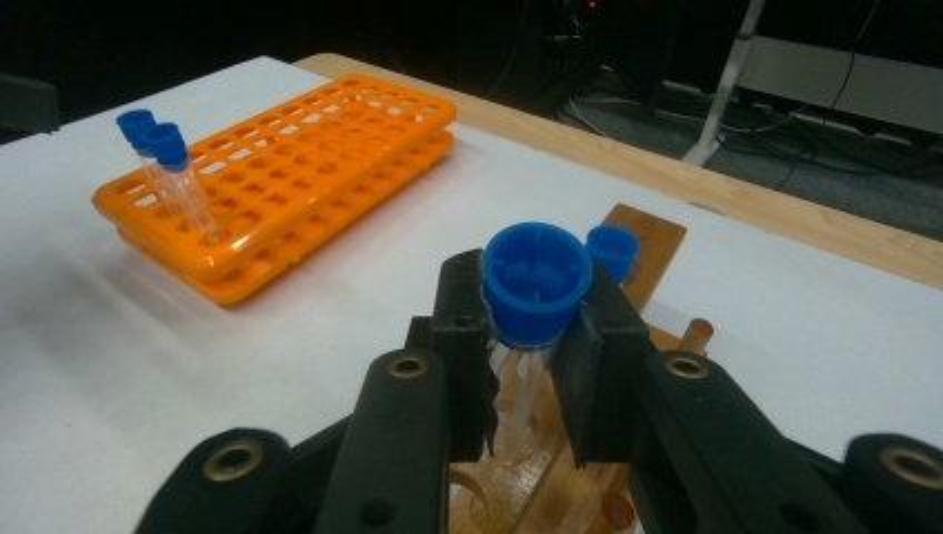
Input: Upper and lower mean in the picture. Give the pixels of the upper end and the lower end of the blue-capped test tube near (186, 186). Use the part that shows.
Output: (156, 124) and (213, 244)
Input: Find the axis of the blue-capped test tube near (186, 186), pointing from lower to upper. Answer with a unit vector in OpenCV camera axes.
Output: [0.07, -0.66, -0.75]
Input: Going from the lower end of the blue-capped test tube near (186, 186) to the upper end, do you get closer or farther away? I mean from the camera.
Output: closer
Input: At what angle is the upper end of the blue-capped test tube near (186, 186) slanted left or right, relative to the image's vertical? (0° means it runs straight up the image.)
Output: 25° left
